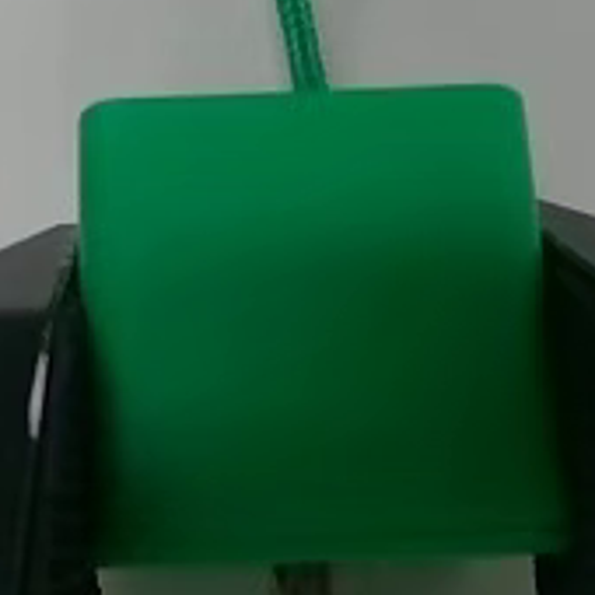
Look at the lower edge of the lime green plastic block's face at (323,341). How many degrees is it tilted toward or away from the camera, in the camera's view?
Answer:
toward by 8 degrees
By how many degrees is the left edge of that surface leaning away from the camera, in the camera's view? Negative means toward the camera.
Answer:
-4
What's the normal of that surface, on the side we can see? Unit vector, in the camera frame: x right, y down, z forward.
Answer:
(0.05, -0.18, -0.98)
